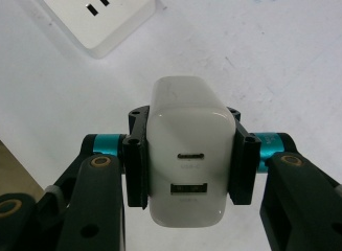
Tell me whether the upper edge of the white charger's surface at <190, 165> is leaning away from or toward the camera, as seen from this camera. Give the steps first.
Normal (right, down, forward): [0.05, 0.32, -0.95]
Result: toward the camera
